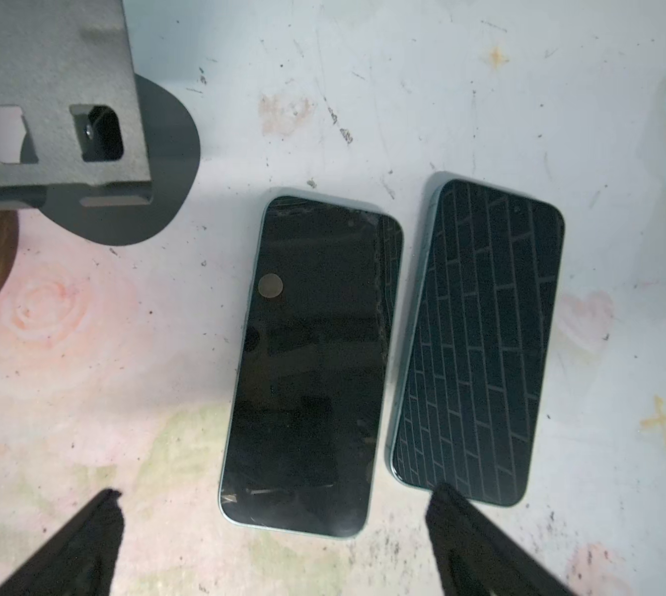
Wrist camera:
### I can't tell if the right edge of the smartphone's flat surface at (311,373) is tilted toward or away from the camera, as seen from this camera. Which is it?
Away.

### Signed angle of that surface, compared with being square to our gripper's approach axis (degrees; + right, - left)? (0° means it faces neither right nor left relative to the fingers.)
4

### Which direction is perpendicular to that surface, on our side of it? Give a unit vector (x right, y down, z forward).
[0.25, -0.10, -0.96]

